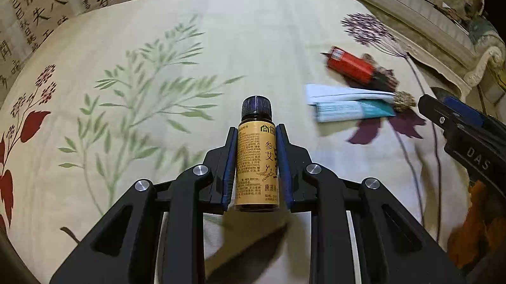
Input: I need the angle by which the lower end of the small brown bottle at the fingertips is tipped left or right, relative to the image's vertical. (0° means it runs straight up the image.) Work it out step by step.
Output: Ends: lower (258,211); upper (257,95)
Result: 0°
